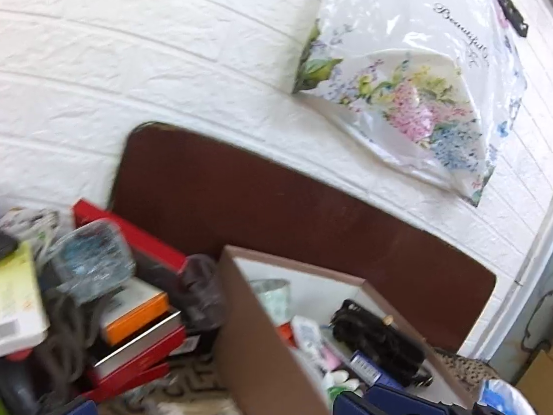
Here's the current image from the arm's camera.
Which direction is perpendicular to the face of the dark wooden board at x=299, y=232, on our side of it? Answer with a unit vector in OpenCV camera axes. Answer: (0.39, 0.29, -0.87)
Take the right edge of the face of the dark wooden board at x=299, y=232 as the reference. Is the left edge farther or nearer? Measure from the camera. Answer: Nearer
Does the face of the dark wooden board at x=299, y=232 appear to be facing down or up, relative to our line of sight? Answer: Down
